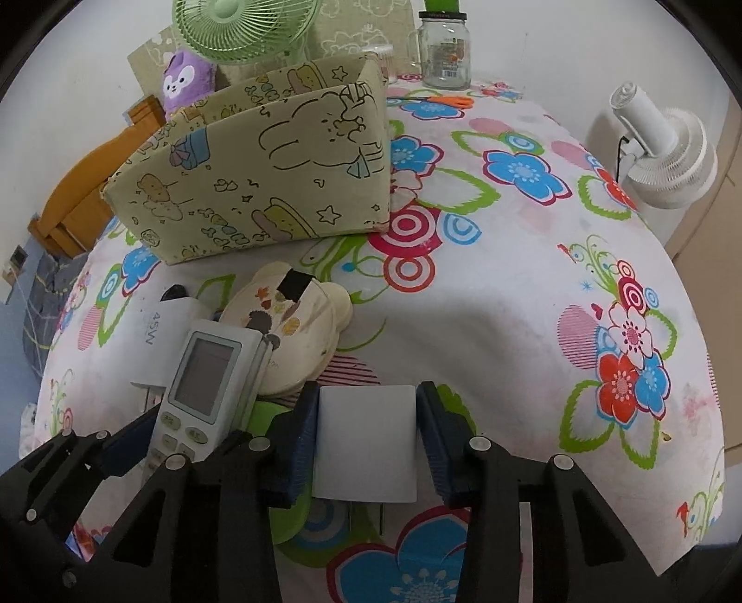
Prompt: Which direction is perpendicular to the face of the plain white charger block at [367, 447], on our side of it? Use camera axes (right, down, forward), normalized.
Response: (-0.06, -0.33, -0.94)

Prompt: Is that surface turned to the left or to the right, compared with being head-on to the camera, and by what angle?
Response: 4 degrees left

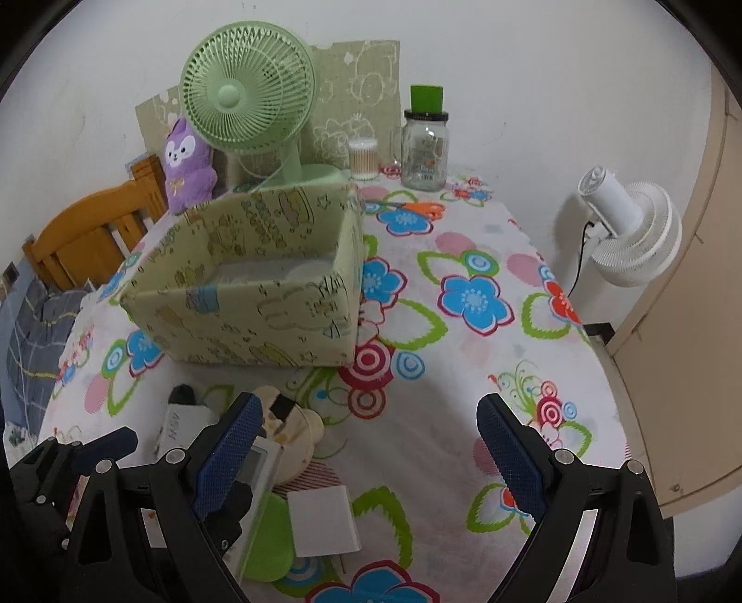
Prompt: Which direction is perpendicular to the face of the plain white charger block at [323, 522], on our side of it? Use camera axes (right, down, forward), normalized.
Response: (-0.08, -0.70, -0.71)

